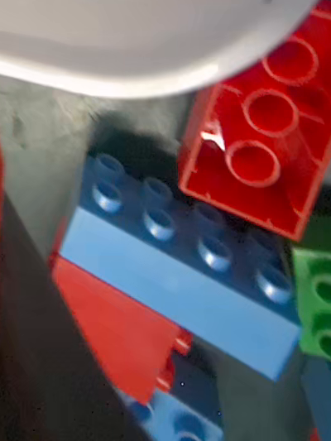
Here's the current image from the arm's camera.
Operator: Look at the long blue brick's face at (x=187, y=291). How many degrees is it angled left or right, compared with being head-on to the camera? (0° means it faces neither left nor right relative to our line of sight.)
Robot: 3° left
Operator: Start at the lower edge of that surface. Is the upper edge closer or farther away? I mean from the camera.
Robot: closer
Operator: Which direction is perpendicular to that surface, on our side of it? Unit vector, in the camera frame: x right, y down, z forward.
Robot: x=-0.04, y=0.58, z=-0.81
